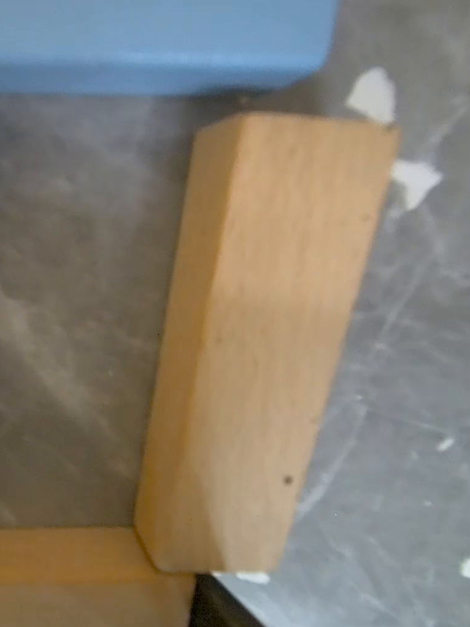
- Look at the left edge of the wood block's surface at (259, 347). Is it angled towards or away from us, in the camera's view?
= Towards
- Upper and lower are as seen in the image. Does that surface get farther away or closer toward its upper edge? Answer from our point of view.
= Closer
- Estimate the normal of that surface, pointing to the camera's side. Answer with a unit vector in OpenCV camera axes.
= (0.49, 0.20, -0.85)
